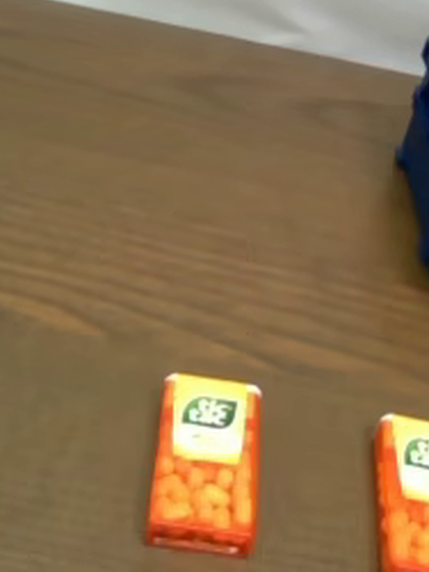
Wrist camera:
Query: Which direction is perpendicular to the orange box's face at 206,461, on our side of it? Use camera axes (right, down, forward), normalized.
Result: [0.14, -0.67, -0.73]
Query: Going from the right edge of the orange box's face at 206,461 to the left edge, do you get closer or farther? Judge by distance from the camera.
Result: Closer.
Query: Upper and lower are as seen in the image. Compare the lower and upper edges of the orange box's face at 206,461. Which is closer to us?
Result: The lower edge.
